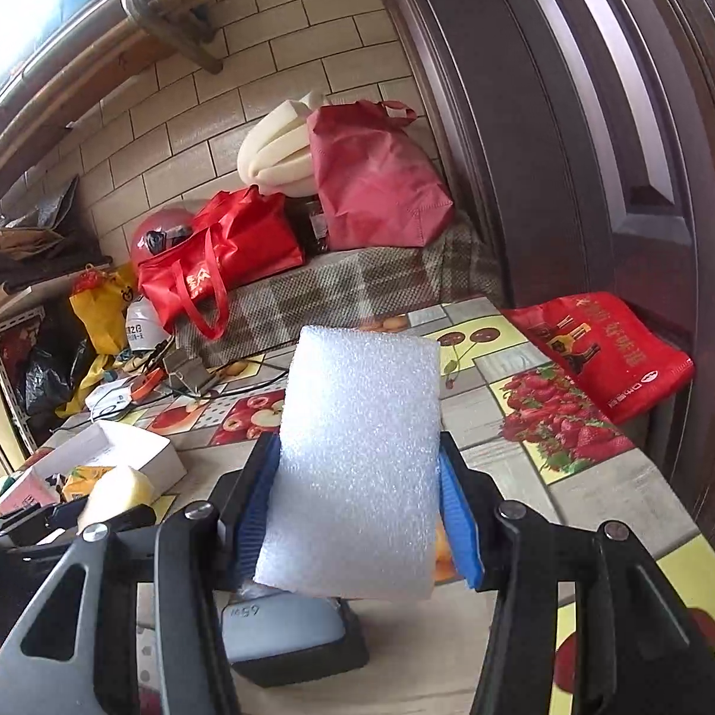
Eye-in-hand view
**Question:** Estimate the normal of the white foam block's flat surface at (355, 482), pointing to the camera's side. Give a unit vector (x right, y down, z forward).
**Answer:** (-0.03, -0.53, -0.85)

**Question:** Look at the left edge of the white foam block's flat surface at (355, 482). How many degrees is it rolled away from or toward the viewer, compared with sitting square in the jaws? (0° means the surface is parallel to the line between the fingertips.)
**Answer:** 2 deg away

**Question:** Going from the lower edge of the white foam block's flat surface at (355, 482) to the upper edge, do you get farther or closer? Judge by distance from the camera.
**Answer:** farther

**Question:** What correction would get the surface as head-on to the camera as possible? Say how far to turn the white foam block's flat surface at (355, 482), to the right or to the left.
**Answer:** turn it 2 deg right

